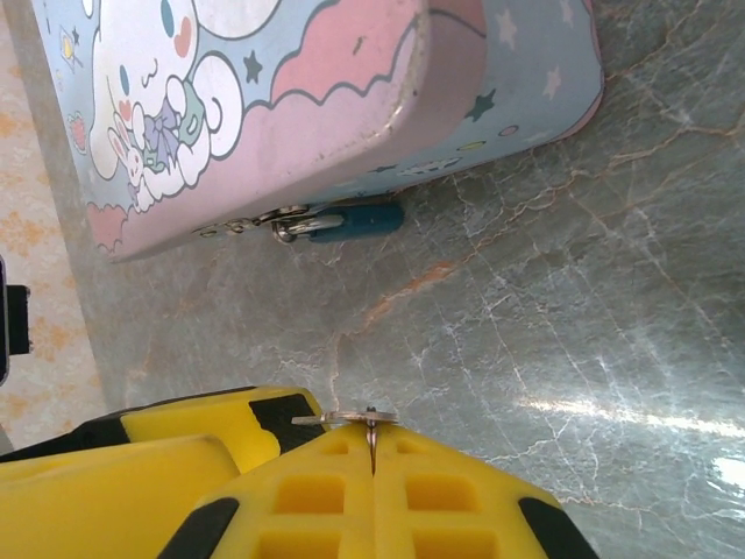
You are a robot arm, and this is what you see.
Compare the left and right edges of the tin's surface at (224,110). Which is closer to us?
Right

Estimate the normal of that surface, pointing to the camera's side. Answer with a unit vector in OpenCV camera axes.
[-0.70, 0.21, -0.68]

